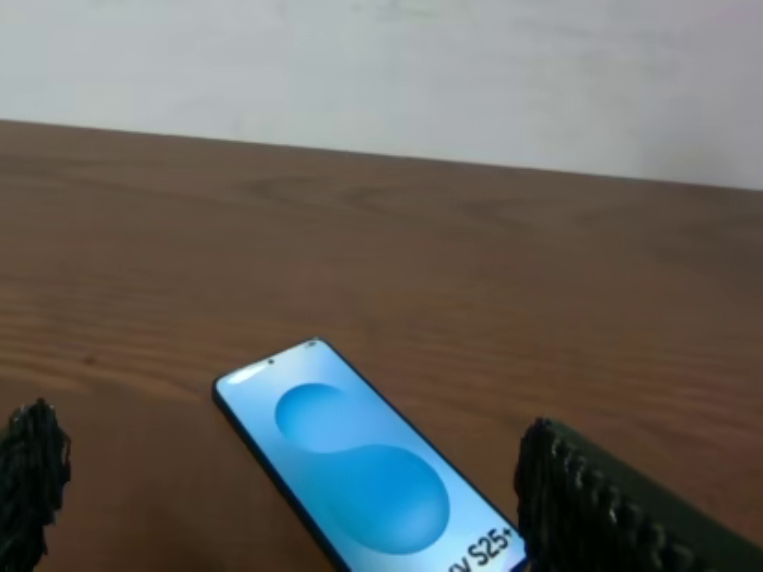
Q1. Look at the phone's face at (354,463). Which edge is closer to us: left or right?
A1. Left.

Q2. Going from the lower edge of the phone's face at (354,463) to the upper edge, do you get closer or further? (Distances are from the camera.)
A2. Further.

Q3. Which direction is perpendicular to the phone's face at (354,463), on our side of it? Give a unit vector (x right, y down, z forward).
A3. (0.14, -0.80, -0.59)

